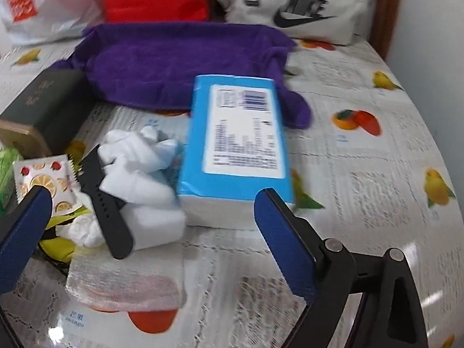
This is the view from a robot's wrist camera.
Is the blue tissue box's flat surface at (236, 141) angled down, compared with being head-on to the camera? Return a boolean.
false
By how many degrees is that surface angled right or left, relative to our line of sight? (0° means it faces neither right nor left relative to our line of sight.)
7 degrees right
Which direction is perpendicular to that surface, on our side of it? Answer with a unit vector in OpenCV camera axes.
[0.09, -0.57, -0.82]
